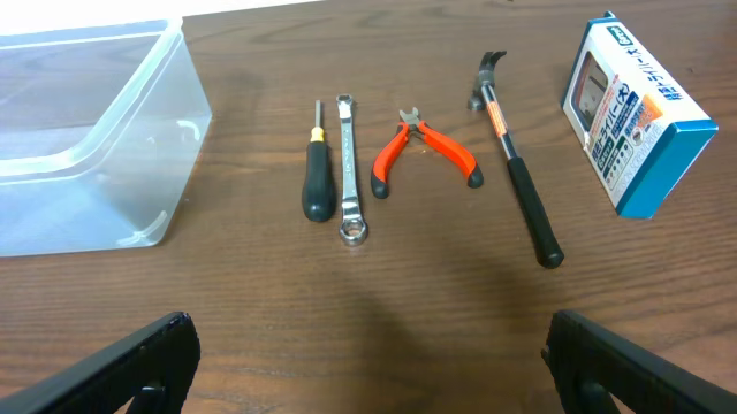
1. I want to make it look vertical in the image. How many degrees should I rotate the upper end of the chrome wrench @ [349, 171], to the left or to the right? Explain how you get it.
Ends: upper [344, 94]; lower [354, 245]
Result: Turn it 4 degrees right.
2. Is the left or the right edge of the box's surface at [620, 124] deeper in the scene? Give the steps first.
Normal (right, down, forward): [-0.99, 0.06, 0.09]
Result: Left.
